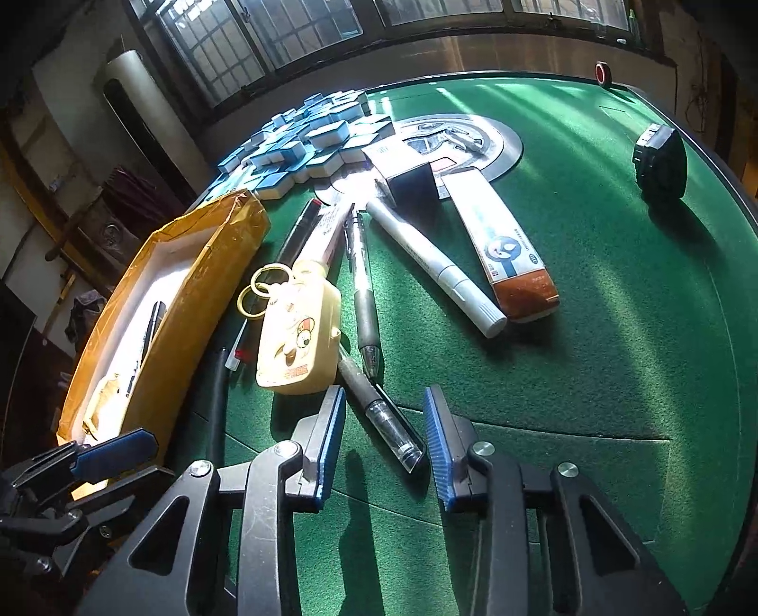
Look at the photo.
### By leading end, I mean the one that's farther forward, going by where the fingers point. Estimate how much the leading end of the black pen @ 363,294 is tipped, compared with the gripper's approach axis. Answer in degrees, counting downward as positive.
-39

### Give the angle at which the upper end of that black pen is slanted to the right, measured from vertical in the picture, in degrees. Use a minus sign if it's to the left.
-8

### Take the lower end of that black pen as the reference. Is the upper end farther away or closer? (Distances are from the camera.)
farther away

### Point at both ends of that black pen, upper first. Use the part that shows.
352,207 and 375,381

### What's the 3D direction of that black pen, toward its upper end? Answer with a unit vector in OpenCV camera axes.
(-0.13, -0.77, 0.62)

